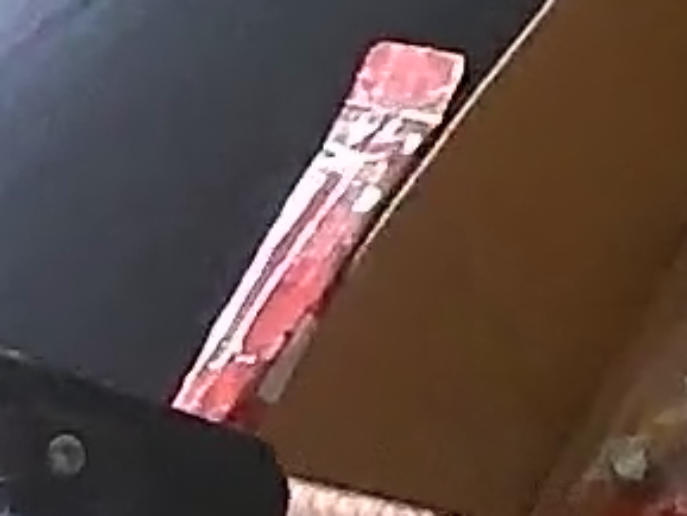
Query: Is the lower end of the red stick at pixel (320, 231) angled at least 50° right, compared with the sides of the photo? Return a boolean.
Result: false
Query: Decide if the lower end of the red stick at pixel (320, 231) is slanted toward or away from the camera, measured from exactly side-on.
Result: toward the camera
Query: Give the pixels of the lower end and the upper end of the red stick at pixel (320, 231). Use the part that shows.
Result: (208, 426) and (441, 41)
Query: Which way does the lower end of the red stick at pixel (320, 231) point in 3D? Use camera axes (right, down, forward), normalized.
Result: [-0.52, 0.81, -0.29]
